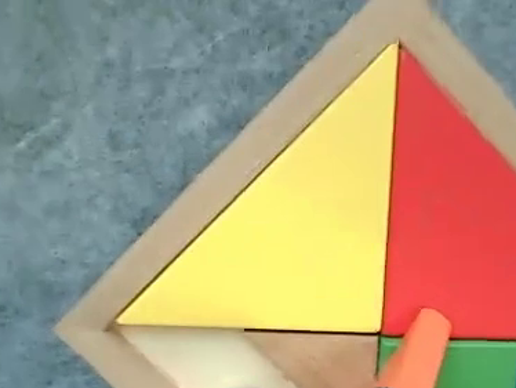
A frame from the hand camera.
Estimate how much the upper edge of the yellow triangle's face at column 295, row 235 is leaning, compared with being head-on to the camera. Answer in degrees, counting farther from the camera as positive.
-6
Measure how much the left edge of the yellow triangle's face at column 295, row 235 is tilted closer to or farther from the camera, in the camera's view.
2° farther
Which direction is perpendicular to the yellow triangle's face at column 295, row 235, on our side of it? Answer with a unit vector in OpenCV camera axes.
x=-0.09, y=0.05, z=-0.99
